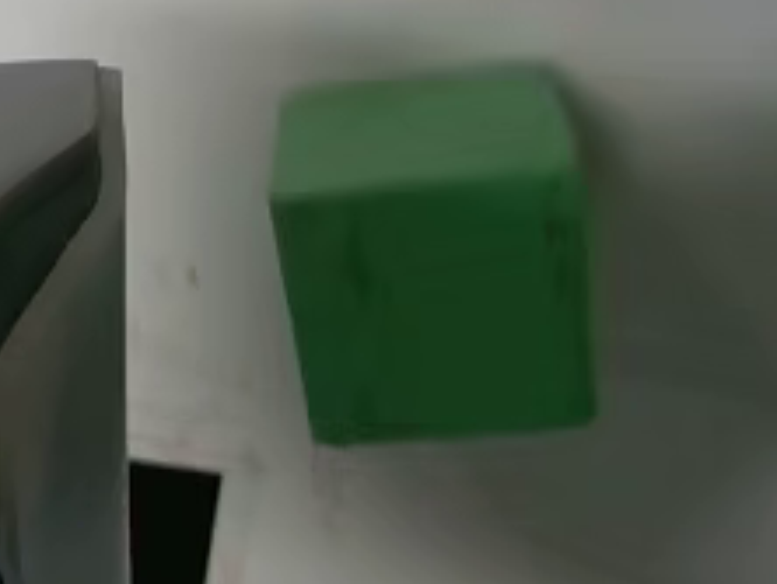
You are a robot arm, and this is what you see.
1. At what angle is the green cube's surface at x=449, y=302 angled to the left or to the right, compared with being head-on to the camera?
2 degrees to the right
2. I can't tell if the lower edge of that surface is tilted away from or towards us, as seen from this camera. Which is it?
away from us
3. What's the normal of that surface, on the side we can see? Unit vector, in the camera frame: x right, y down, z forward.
(-0.01, 0.43, -0.90)
